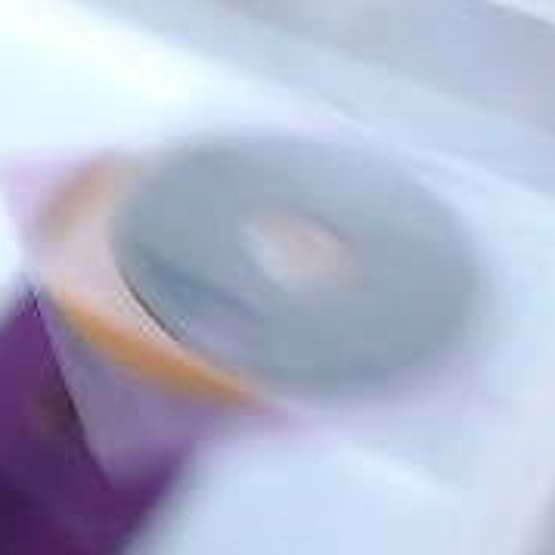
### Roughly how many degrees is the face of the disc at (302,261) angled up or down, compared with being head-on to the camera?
Up by 46°.

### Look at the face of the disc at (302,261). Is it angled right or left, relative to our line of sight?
Right.

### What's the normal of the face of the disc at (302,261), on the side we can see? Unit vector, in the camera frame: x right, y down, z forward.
x=0.17, y=-0.69, z=-0.70

